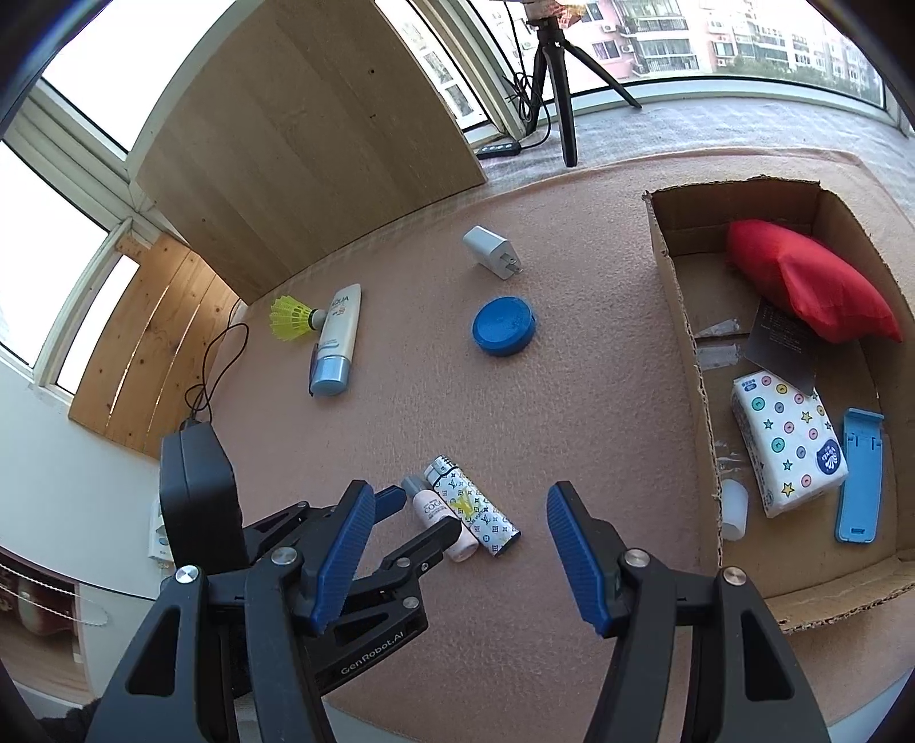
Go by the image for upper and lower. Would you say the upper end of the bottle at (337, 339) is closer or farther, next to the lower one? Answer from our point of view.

Farther.

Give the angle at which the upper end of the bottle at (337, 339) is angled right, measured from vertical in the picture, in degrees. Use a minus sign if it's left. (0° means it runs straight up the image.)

12

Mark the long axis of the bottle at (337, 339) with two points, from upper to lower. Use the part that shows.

(351, 282) and (325, 397)

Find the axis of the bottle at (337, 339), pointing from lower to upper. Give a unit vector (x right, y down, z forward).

(-0.01, -0.85, 0.53)

